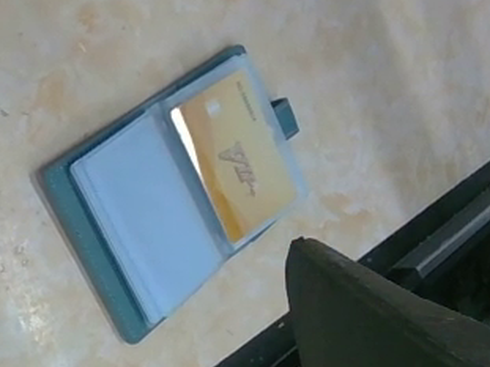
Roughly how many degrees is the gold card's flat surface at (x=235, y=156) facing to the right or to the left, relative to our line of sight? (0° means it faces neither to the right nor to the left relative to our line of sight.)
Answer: 37° right
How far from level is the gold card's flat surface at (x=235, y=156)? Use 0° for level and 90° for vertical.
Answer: 7°
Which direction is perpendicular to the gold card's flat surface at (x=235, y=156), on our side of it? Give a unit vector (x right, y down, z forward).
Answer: x=0.61, y=0.02, z=-0.79
